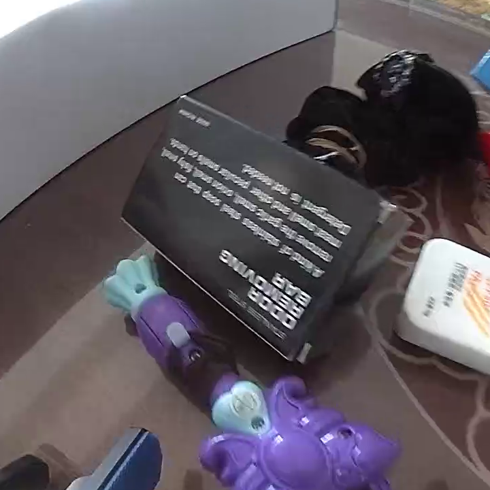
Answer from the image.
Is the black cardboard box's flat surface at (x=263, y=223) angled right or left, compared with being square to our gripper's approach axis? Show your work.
Normal (right, down, forward): [-0.53, -0.13, -0.84]
Fingers: [0.19, -0.10, 0.98]
Result: Left

